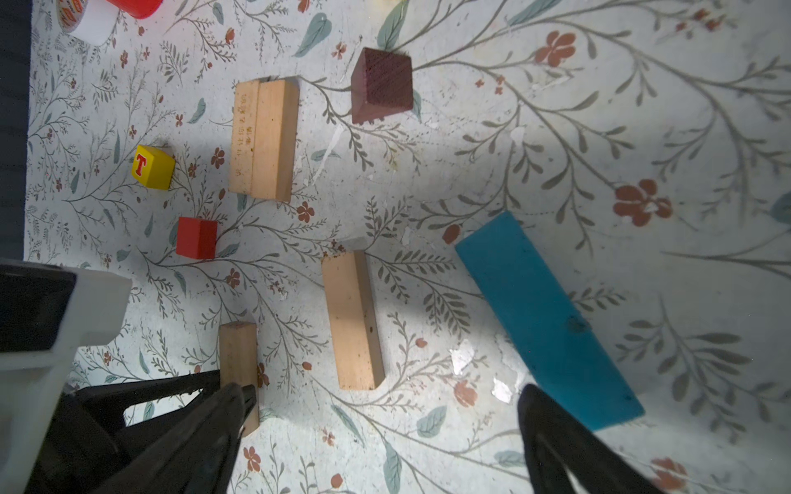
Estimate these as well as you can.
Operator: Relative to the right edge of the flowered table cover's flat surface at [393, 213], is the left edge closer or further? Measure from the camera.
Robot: Further.
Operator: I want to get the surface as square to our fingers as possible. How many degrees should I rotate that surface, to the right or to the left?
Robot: Turn it 29 degrees to the right.
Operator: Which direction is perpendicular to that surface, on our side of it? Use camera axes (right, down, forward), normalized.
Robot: x=-0.38, y=0.02, z=-0.92
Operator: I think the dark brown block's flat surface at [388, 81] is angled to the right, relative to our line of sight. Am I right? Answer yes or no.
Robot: Yes.
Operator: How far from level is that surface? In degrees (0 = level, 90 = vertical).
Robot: 45 degrees.
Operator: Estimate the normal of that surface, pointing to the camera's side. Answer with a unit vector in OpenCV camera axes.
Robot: x=0.38, y=-0.01, z=-0.92
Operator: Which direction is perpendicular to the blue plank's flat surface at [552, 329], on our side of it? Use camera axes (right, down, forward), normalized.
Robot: x=-0.39, y=0.03, z=-0.92
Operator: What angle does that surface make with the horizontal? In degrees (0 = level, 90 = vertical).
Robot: 1 degree.
